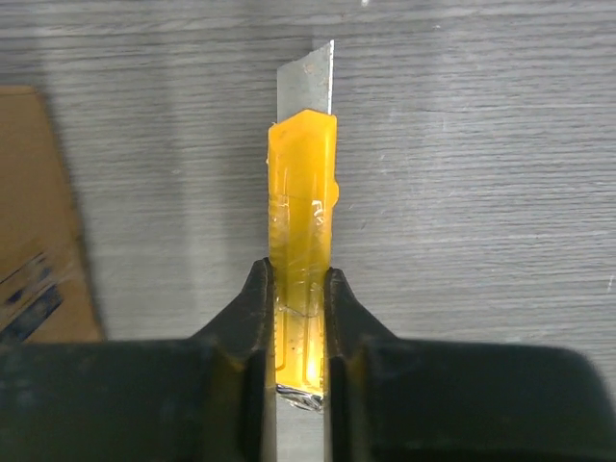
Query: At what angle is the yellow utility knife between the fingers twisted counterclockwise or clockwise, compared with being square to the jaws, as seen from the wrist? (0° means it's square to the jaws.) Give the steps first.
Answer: Ends: upper [302, 40]; lower [297, 408]
Axis, lower to upper (right, down, forward): [0.02, -0.97, -0.24]
Fingers: [0.01, -0.77, 0.64]
Result: clockwise by 1°
